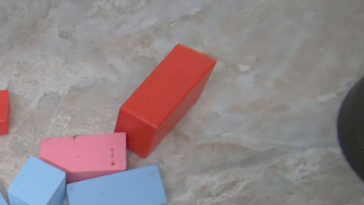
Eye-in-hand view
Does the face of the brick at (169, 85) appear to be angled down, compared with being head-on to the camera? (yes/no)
no
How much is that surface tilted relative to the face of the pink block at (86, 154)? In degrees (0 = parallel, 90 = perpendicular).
3 degrees
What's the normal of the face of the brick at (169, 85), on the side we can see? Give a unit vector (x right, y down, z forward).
[0.24, -0.67, -0.70]
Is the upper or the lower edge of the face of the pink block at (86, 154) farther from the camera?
upper
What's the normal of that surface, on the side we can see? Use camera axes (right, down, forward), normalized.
[0.19, -0.65, -0.73]
